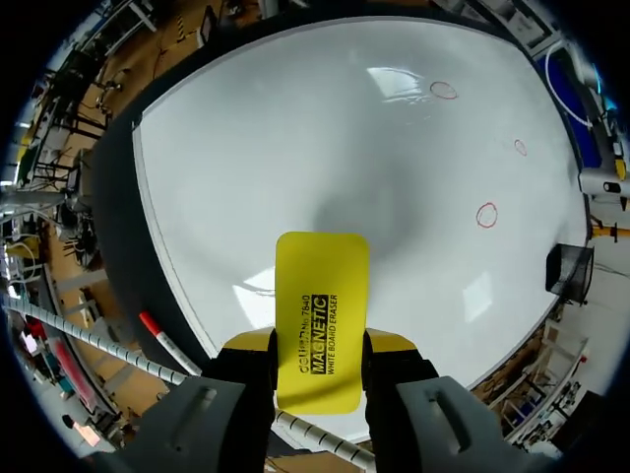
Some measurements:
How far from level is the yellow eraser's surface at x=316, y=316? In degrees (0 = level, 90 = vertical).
15°.
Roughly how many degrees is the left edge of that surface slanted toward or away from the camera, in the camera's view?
2° away.
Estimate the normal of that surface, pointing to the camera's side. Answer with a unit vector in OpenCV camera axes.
x=-0.04, y=-0.20, z=-0.98
